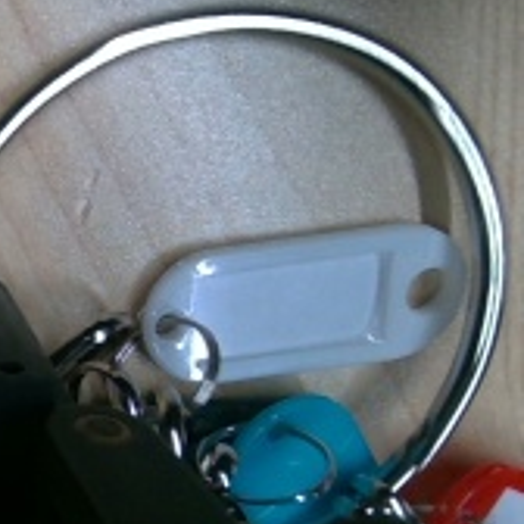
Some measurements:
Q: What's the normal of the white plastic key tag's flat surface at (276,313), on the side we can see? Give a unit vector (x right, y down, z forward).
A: [0.46, 0.20, -0.86]
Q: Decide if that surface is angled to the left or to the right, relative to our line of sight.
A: Right.
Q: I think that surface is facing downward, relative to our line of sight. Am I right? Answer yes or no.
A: Yes.
